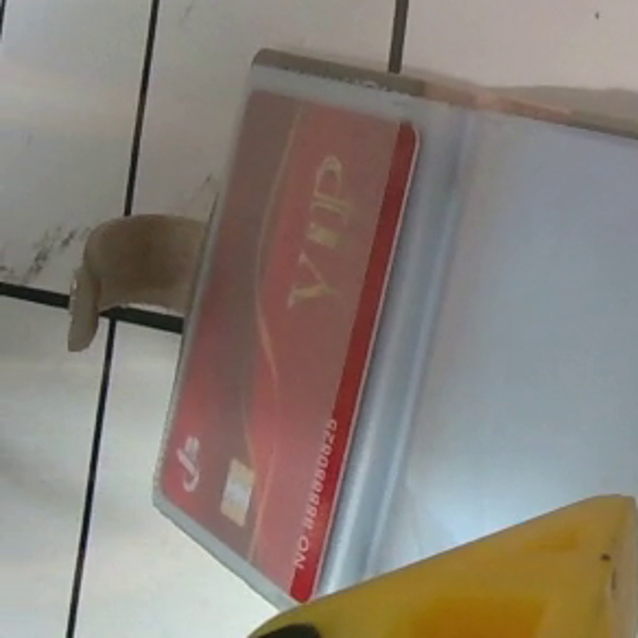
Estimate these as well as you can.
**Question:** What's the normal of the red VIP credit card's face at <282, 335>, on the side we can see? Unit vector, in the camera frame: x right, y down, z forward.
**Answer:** (-0.83, -0.03, -0.56)

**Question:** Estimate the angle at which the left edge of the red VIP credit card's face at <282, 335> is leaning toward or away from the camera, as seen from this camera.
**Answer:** 58 deg away

